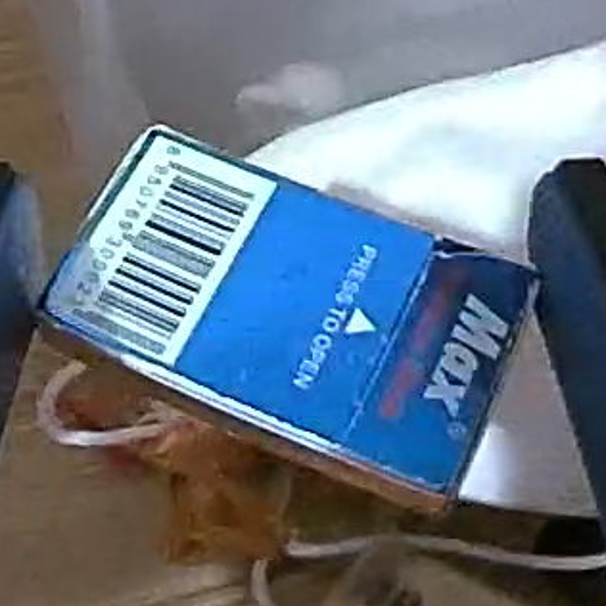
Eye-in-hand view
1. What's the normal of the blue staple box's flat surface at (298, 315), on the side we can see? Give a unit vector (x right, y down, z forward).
x=0.02, y=-0.40, z=-0.92
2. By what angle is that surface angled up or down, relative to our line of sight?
up by 23°
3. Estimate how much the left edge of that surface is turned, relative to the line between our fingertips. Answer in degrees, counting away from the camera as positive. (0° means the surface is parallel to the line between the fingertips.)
0
